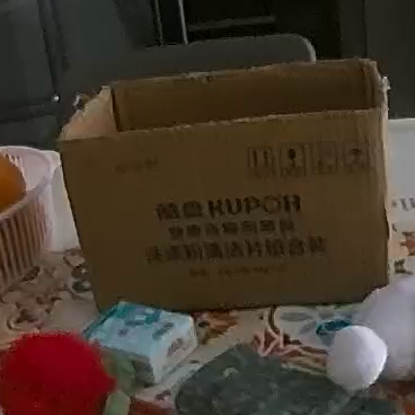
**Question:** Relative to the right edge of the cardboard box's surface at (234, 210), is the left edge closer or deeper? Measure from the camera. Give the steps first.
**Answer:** Normal (right, down, forward): [-0.17, 0.45, -0.88]
Result: Deeper.

